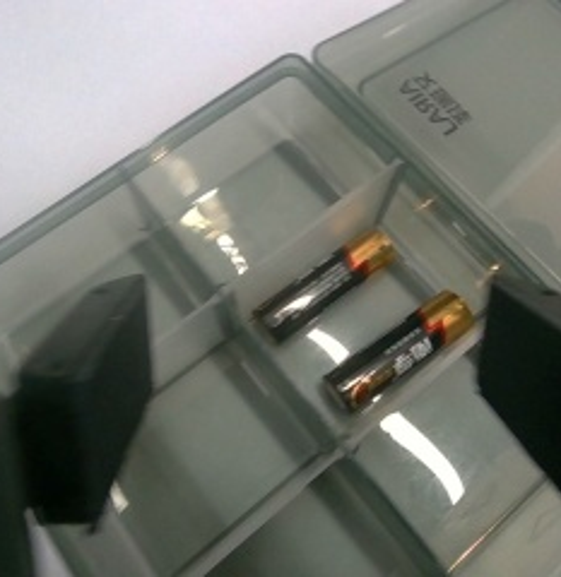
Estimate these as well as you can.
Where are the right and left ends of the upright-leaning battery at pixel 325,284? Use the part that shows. 387,237 and 264,330
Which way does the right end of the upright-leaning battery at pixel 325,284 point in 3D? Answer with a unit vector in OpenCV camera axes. (0.79, -0.59, 0.14)
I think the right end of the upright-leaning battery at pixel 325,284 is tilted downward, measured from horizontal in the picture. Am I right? No.
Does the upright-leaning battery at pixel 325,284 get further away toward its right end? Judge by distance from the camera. Yes.
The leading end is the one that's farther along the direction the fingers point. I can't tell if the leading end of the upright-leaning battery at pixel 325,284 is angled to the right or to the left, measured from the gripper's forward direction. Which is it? Right.
